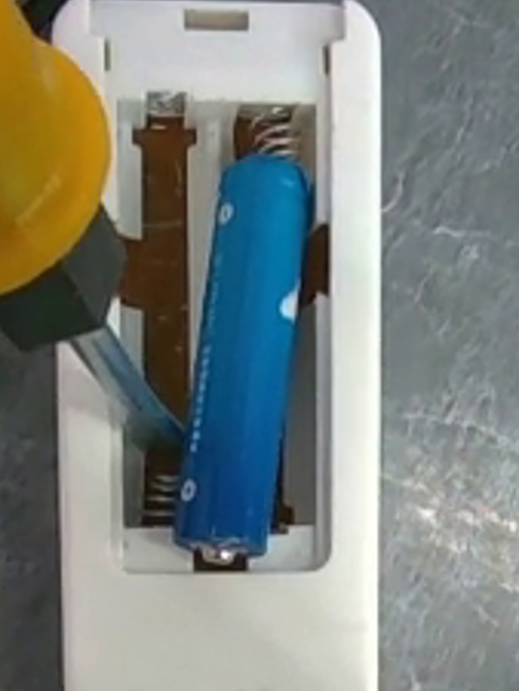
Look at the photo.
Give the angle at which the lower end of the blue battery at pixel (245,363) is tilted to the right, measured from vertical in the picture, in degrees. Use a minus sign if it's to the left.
-8
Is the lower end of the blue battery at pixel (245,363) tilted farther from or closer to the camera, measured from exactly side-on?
closer to the camera
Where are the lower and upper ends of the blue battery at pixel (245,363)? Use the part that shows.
(218,557) and (273,156)
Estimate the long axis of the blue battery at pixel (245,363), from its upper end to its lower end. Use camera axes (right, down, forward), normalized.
[-0.13, 0.97, -0.20]
